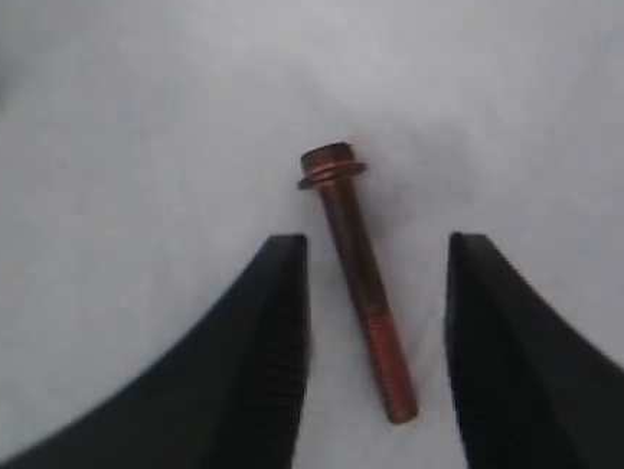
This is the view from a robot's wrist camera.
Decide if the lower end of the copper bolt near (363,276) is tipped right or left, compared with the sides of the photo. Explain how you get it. Ends: lower (407,421); upper (323,146)
Result: Right.
